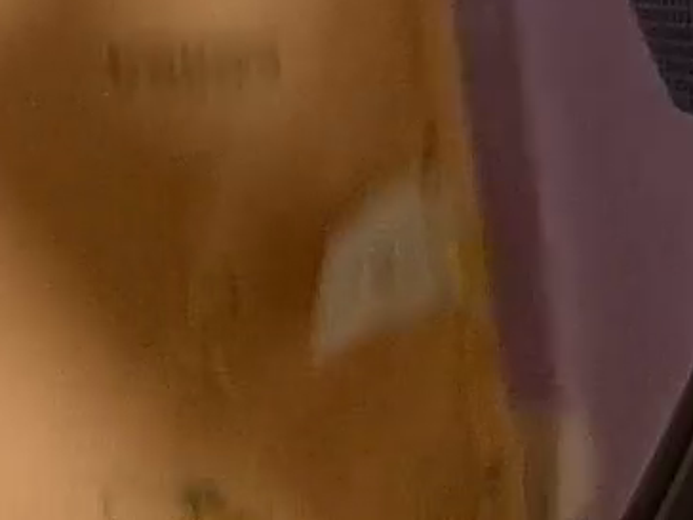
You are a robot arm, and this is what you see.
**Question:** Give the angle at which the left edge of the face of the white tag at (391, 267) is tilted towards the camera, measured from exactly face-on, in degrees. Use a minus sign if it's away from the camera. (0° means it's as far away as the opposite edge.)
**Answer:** -7

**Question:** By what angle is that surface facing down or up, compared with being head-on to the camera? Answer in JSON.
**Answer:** {"direction": "down", "degrees": 6}

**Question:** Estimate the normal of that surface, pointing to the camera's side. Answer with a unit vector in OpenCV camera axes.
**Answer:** (-0.17, 0.10, -0.98)

